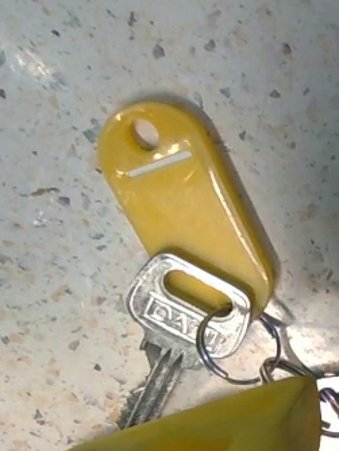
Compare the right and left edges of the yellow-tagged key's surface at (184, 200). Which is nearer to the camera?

right

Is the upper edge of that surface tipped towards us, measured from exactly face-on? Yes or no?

yes

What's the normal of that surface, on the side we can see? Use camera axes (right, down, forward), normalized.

x=-0.37, y=0.35, z=-0.86

